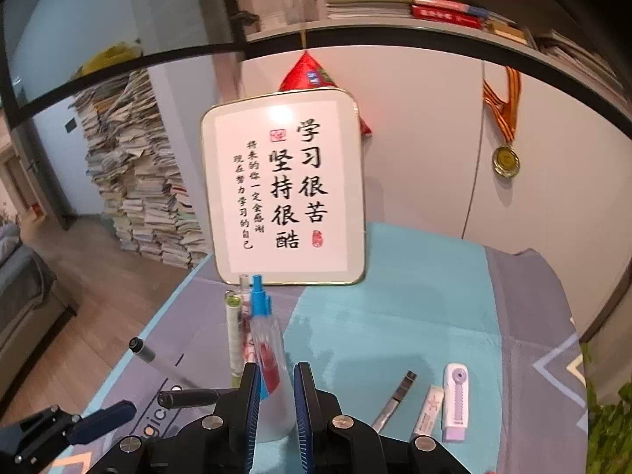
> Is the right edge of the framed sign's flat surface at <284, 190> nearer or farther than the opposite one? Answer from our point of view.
nearer
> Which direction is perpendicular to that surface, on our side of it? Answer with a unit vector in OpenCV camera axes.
[-0.09, 0.16, -0.98]
